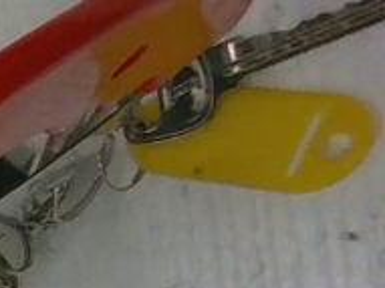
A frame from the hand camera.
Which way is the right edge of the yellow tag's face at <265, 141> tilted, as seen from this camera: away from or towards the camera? towards
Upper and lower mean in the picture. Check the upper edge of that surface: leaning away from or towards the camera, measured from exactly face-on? towards
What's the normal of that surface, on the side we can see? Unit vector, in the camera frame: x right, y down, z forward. x=-0.19, y=0.15, z=-0.97
